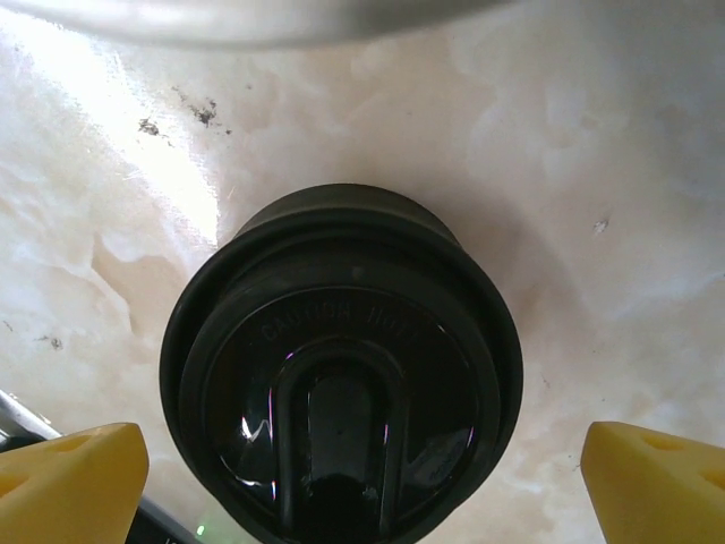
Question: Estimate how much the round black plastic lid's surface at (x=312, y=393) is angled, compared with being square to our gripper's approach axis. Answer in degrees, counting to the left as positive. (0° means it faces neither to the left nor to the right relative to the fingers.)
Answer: 1

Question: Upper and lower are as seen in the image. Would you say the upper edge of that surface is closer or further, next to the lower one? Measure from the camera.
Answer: Closer

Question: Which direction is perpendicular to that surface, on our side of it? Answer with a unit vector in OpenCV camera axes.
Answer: x=-0.01, y=0.19, z=-0.98

